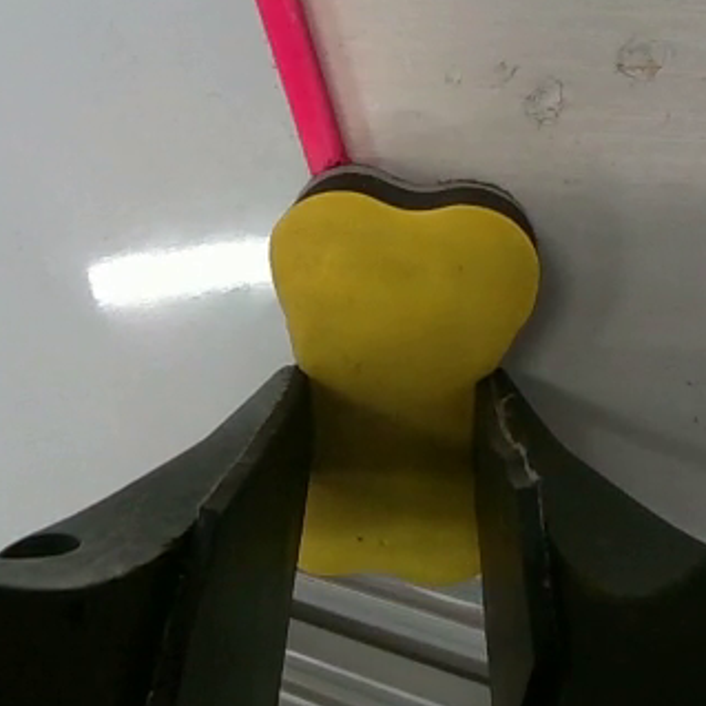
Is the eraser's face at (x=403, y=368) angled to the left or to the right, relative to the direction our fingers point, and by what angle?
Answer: 3° to the left
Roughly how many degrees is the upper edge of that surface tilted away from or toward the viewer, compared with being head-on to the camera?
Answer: 31° toward the viewer
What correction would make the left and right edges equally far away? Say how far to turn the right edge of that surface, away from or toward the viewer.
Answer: turn it 5° away from the viewer
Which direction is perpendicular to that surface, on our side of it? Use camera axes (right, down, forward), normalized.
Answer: (-0.13, 0.50, -0.86)
